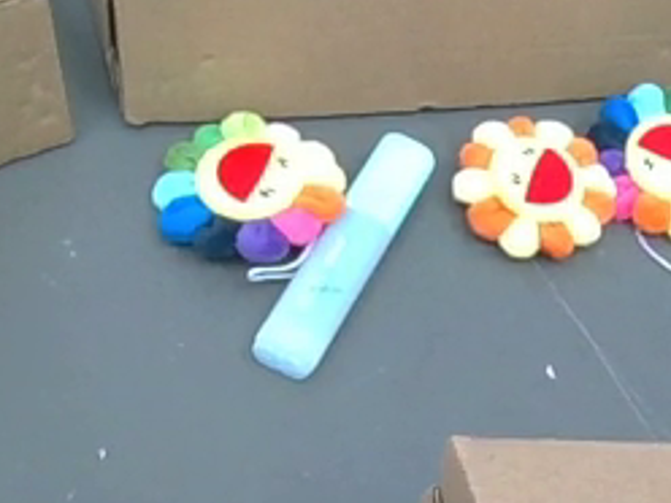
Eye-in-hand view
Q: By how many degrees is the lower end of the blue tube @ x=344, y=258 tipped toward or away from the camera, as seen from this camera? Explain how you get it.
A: Ends: lower x=273, y=371; upper x=417, y=141
Axis, upper to lower (right, down, forward): (-0.45, 0.67, -0.59)
Result: toward by 37°
